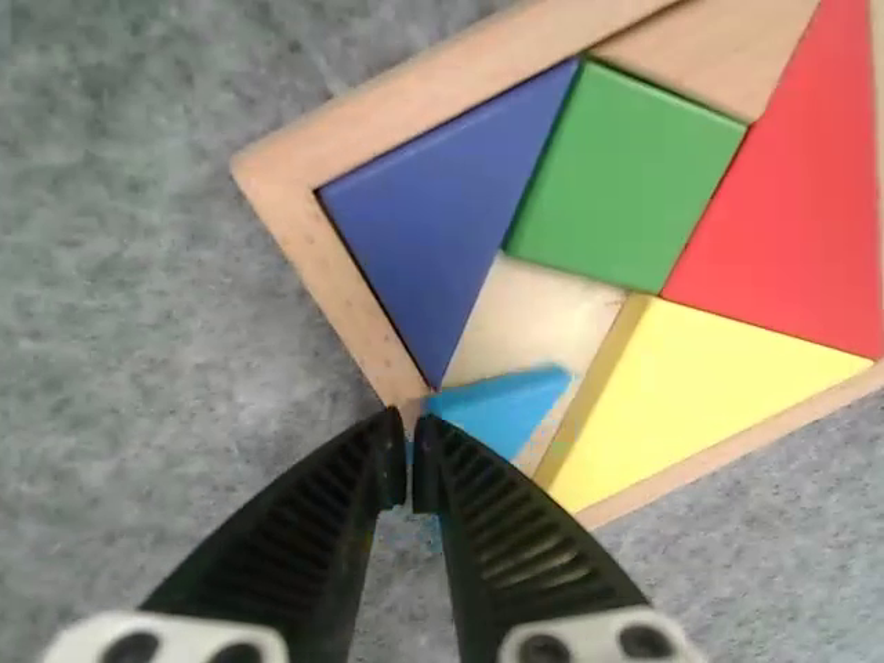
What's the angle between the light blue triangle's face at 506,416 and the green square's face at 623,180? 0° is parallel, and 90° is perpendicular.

5°

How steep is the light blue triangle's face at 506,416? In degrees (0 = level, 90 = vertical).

6°

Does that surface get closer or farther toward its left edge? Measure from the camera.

Closer

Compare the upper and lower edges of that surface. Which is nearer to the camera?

Upper

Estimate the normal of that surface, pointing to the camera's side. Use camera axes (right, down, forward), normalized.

x=0.24, y=0.54, z=-0.81

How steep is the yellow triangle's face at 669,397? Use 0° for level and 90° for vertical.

1°

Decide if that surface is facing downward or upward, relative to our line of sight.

Down

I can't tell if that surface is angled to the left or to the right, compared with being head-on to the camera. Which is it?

Right

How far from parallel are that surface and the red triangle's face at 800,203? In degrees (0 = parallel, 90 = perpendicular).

1°

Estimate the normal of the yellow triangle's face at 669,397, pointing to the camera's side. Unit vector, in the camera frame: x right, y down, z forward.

x=0.22, y=0.47, z=-0.86

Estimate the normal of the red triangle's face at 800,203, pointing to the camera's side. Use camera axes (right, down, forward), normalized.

x=0.23, y=0.45, z=-0.87

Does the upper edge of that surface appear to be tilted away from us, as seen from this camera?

No

